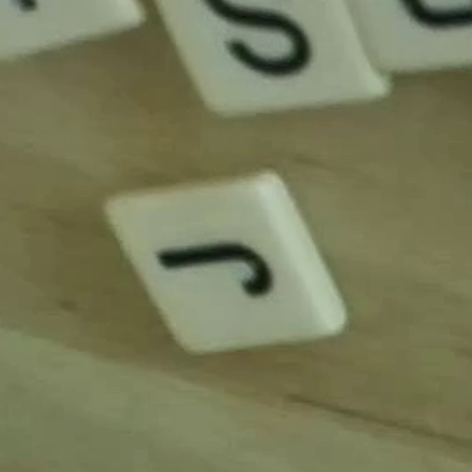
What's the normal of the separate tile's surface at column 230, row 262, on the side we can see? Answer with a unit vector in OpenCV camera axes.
[-0.41, 0.40, -0.82]
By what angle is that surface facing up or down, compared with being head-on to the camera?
Down by 27 degrees
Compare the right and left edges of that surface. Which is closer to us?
Right
